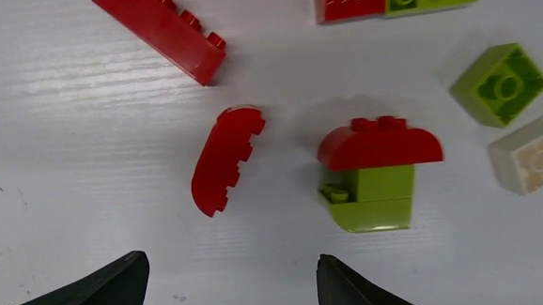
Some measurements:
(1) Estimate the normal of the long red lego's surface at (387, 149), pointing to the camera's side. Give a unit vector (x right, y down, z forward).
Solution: (0.10, 0.13, -0.99)
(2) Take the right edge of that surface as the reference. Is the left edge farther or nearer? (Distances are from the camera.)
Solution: Nearer
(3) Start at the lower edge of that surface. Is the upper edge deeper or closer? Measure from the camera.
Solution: Closer
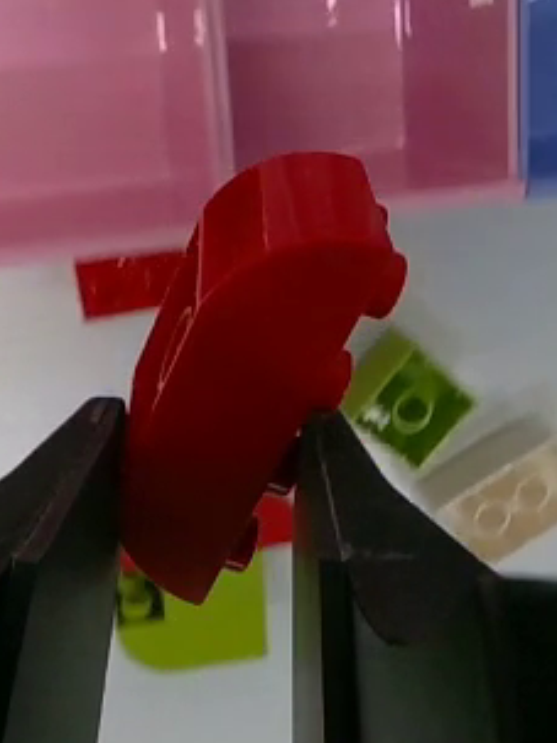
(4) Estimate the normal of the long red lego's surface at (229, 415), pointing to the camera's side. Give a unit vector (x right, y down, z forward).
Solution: (0.06, 0.60, -0.80)
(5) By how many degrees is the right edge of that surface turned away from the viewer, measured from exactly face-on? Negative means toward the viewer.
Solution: 1
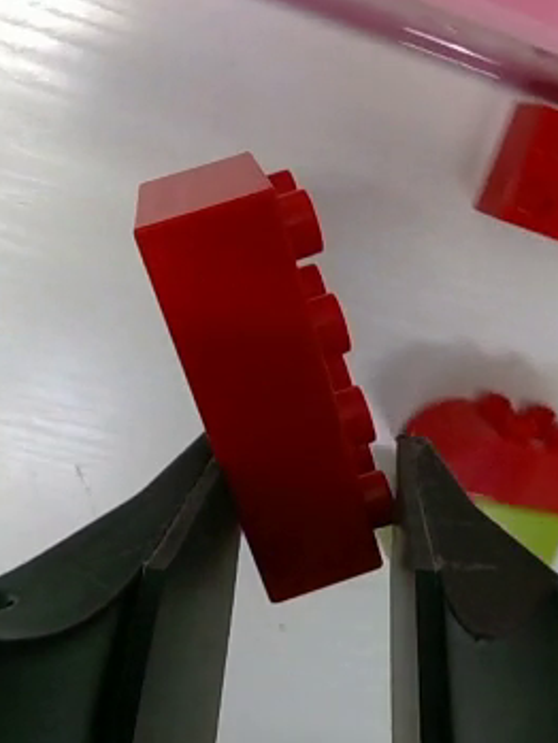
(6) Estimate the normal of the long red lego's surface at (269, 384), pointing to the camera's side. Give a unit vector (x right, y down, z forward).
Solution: (0.02, 0.47, -0.88)
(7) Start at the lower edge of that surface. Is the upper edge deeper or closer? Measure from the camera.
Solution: Closer
